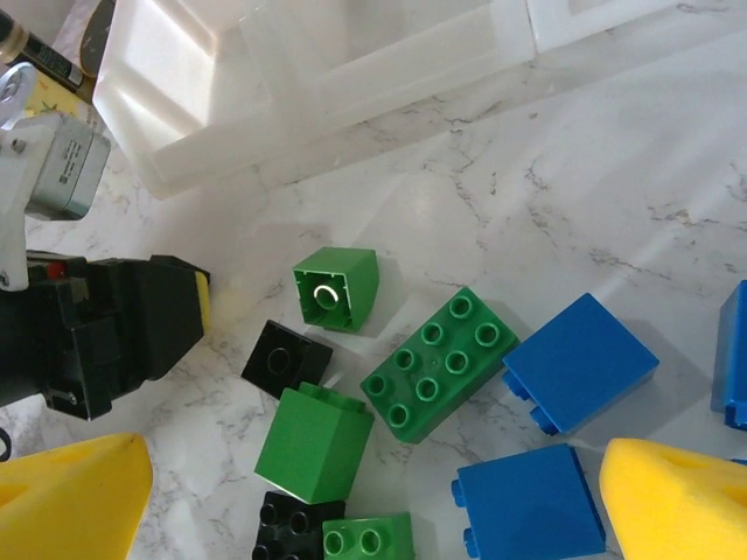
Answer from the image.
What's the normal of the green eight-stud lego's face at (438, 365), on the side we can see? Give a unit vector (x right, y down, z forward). (-0.43, -0.31, -0.85)
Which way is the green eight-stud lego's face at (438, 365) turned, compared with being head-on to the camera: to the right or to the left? left
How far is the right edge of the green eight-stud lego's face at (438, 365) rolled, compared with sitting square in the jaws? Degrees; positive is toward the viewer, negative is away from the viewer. 25
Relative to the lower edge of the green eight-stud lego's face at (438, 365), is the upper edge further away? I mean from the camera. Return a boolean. true
